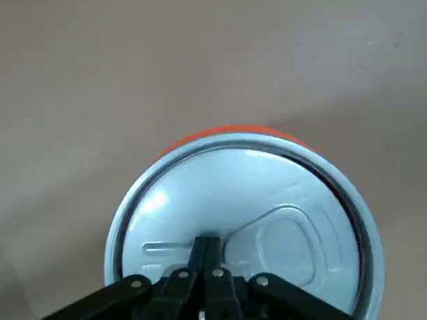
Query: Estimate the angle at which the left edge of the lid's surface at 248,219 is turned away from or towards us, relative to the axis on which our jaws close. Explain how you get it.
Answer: Normal (right, down, forward): x=-0.12, y=0.05, z=-0.99
Line between the fingertips: x=1.00, y=-0.01, z=-0.04
Result: 4° away from us.
